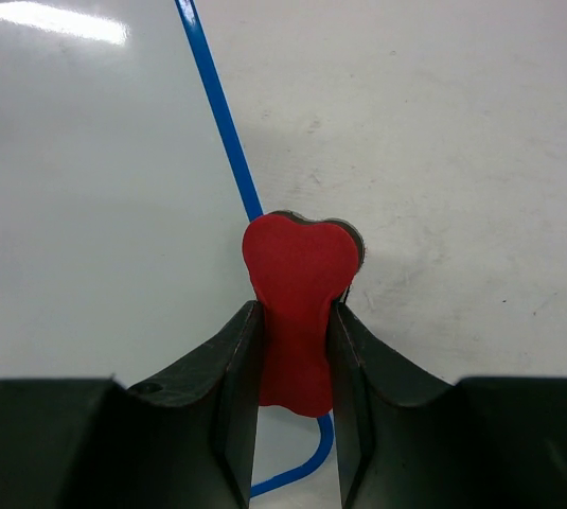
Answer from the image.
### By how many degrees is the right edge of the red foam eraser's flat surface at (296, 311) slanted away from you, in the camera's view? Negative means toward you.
-8

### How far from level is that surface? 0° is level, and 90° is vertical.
34°

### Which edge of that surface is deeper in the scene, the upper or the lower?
The lower edge

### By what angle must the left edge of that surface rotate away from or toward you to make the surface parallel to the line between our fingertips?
Turn it 8° toward me

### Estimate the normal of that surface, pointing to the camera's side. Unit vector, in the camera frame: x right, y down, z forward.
[-0.17, 0.16, -0.97]

